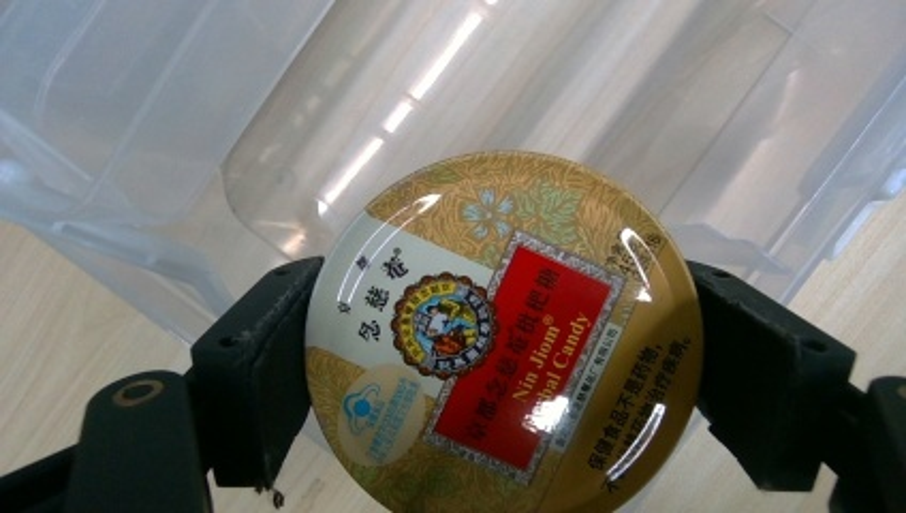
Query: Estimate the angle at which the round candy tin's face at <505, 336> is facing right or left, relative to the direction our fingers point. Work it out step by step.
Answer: Normal (right, down, forward): (-0.03, 0.05, -1.00)
Fingers: (0.00, -0.32, 0.95)
Result: 2 degrees left
